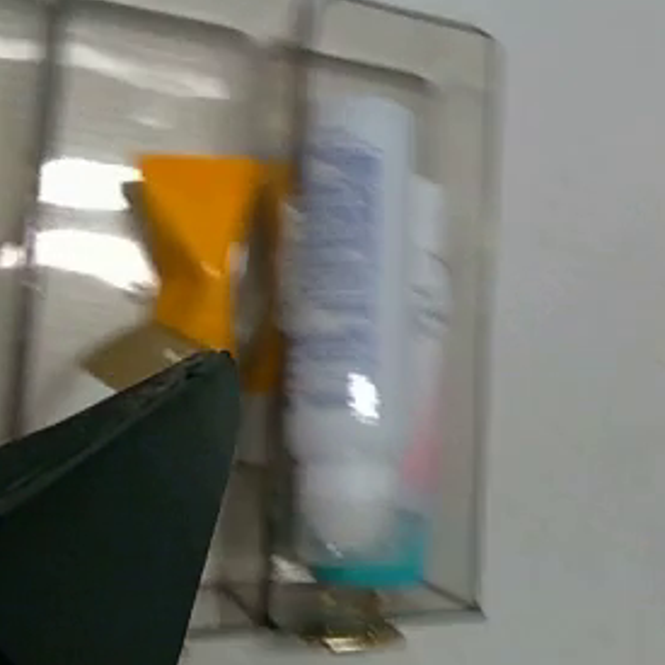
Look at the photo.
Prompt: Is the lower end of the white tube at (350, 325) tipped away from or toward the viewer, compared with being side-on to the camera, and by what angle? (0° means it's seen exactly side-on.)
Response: Toward by 8 deg

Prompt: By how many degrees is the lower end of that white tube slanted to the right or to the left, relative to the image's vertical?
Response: Left by 2 deg

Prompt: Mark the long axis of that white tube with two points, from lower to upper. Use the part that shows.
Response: (344, 559) and (357, 96)

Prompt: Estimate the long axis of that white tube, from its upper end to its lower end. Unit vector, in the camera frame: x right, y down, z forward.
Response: [-0.02, 0.99, -0.13]

